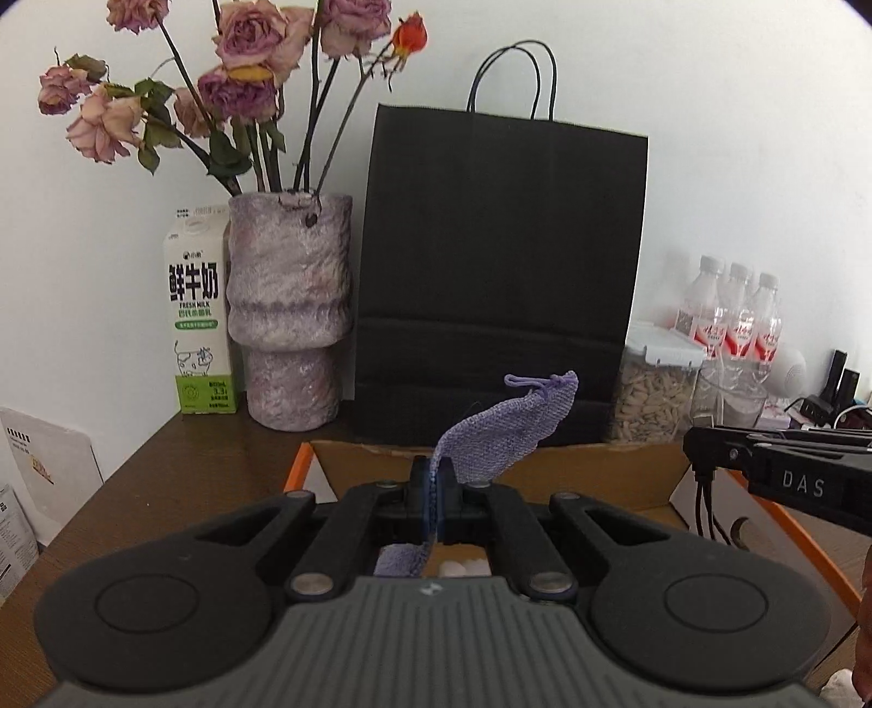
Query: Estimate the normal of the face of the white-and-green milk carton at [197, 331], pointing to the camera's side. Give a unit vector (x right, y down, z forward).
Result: (0.25, 0.31, -0.92)
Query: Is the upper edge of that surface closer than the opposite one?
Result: yes
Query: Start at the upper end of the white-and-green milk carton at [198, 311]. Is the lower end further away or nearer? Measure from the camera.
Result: further away
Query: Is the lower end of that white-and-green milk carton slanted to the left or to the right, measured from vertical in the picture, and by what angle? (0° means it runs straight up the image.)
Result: 4 degrees to the right
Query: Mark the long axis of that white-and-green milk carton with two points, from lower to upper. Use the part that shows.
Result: [210, 417] and [196, 206]
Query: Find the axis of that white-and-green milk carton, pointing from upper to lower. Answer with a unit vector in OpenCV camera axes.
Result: (-0.07, 0.95, 0.29)
